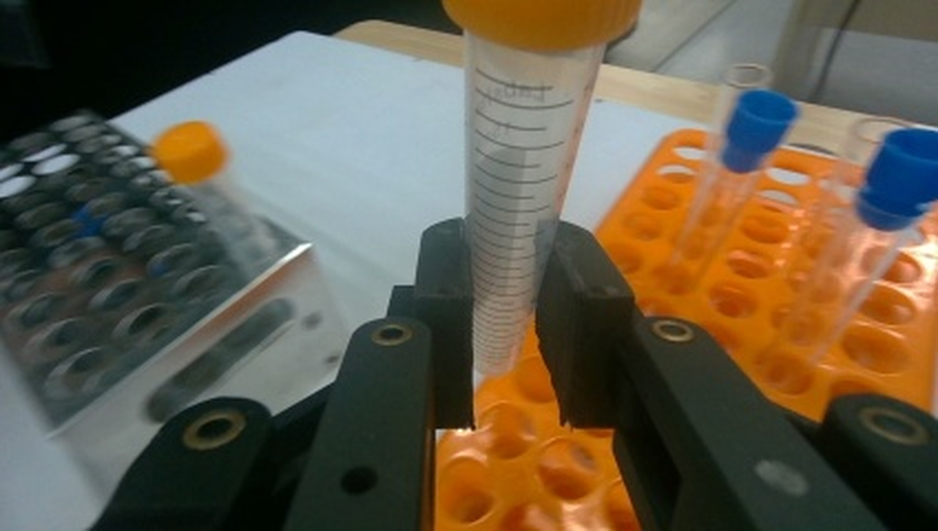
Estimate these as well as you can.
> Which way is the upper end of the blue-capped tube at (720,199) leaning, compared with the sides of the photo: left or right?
Right.
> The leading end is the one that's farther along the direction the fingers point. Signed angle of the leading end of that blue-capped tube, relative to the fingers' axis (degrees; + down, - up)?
49
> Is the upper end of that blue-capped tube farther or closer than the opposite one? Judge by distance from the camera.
Closer.
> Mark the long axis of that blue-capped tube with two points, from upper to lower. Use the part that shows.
(776,93) and (671,292)
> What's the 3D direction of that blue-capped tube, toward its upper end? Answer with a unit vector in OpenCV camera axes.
[-0.11, -0.51, -0.85]
